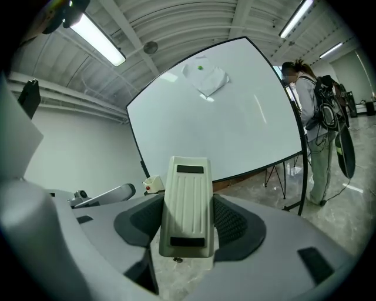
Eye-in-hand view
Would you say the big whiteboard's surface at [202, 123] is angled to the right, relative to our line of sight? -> nope
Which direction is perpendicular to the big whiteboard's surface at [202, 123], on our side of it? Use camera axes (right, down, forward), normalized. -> [-0.34, 0.17, -0.92]
